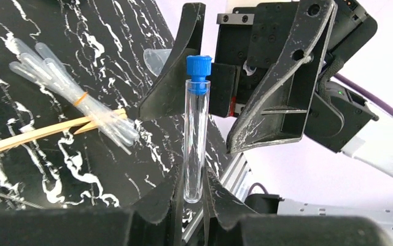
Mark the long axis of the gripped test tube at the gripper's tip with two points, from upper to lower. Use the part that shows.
198,55 and 192,202
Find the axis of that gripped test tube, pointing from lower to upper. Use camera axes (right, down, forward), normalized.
[0.04, -0.95, -0.30]
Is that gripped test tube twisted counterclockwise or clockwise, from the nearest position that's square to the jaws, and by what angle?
2° clockwise
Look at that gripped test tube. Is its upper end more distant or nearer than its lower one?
nearer
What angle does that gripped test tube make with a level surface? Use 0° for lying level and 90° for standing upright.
30°
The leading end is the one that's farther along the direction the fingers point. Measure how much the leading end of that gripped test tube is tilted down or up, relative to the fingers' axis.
62° up
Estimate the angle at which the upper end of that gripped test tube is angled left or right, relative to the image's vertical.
2° right
